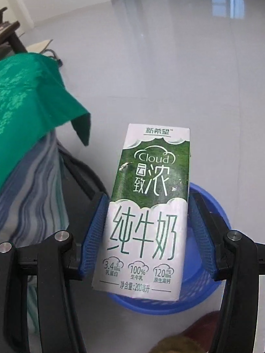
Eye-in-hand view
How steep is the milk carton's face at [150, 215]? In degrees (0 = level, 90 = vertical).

9°

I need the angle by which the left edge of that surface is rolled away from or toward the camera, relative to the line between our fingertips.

Away from the camera by 2°

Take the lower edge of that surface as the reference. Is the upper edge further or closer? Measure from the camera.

Further

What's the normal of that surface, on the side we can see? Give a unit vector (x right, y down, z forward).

x=-0.09, y=-0.48, z=-0.87

